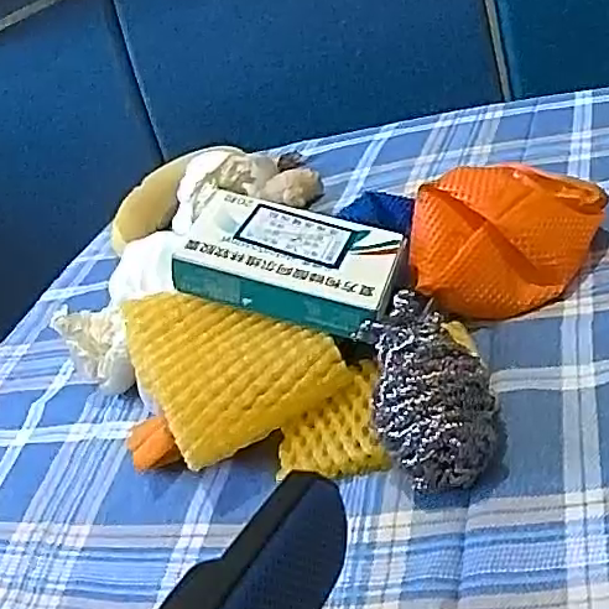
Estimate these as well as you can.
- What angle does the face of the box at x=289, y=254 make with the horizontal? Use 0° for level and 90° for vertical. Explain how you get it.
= Normal (right, down, forward): [0.02, -0.73, -0.68]
Up: [-0.36, -0.80, -0.48]
Result: 25°
